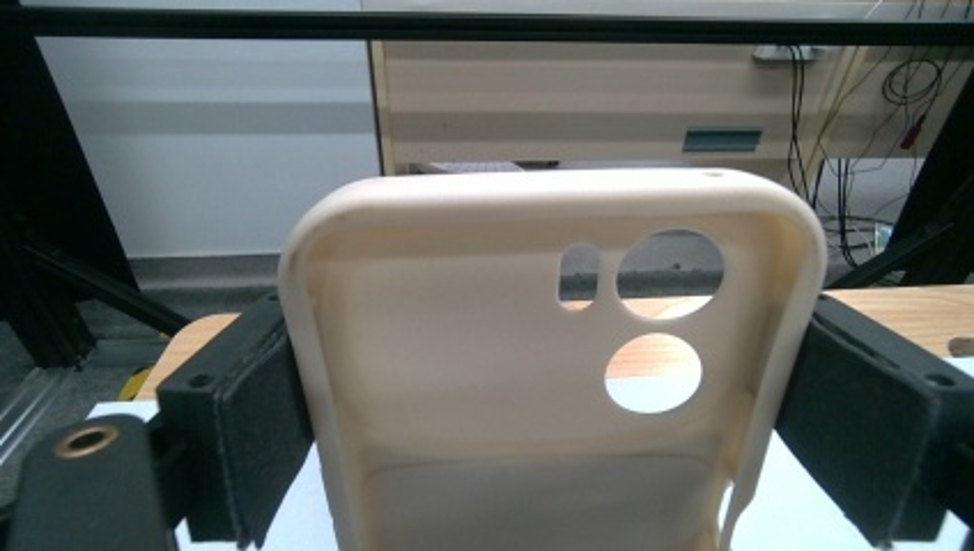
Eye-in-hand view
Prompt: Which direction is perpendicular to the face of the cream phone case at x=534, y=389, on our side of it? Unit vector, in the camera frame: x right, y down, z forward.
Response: (0.03, 0.40, -0.92)

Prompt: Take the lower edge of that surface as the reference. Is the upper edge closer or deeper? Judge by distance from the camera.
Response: Closer.

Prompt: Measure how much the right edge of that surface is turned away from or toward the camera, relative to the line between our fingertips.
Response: Away from the camera by 2°.

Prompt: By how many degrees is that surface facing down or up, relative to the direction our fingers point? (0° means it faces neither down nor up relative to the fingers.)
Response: Down by 6°.

